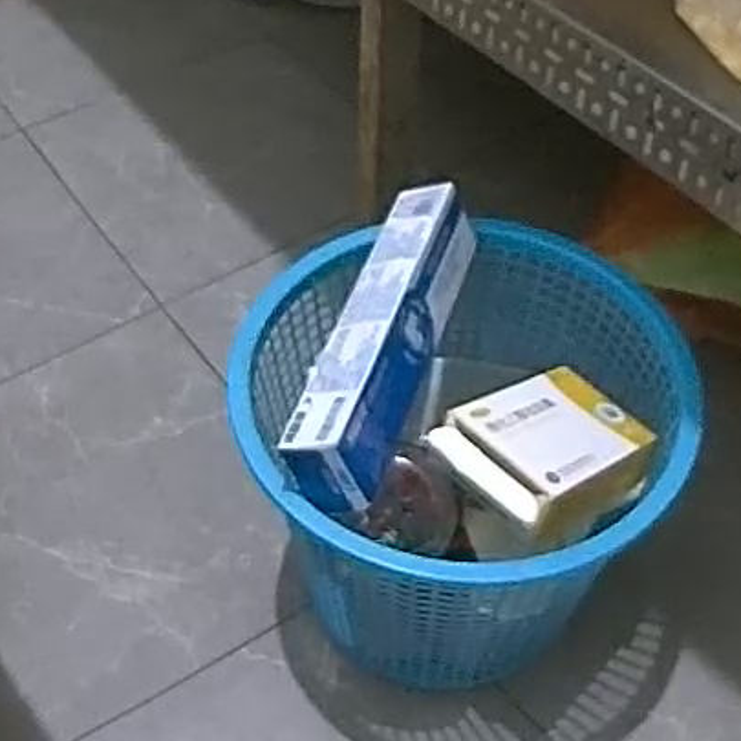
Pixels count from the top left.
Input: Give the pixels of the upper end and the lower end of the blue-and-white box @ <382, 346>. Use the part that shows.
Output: <453, 185> and <312, 506>
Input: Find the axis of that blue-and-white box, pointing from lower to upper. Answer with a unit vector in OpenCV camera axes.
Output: [0.31, -0.72, 0.62]
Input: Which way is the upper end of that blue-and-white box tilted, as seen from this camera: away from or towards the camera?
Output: away from the camera
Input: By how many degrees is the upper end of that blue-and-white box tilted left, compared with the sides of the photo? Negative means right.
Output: -24
